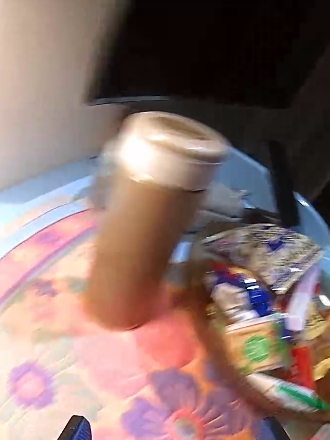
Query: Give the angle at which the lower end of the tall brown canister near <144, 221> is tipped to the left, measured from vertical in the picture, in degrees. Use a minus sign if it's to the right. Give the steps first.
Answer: Ends: lower <116, 330>; upper <177, 115>
Result: 16
